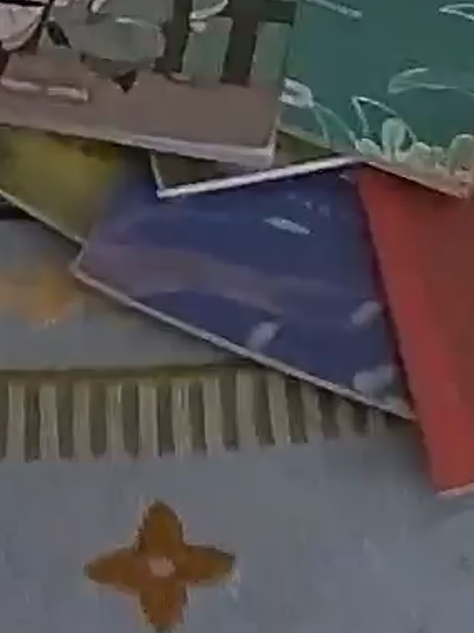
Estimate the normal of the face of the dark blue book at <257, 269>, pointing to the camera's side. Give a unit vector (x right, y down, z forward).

(0.15, -0.32, -0.94)

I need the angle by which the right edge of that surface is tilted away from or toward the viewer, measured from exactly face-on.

10° away

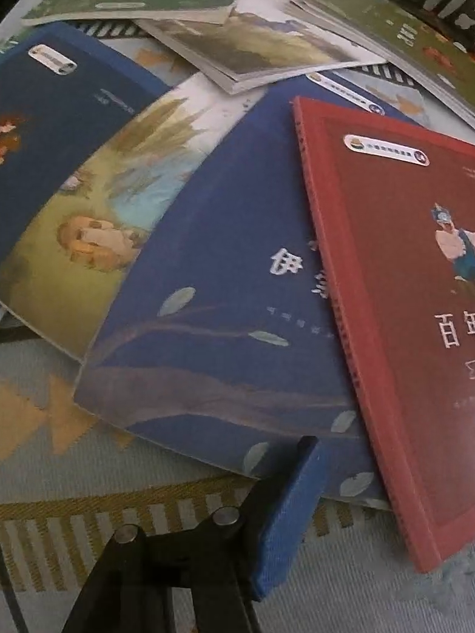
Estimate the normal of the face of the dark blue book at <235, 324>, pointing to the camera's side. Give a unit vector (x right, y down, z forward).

(0.21, -0.35, -0.91)

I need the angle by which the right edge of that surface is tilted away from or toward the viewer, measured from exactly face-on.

12° away

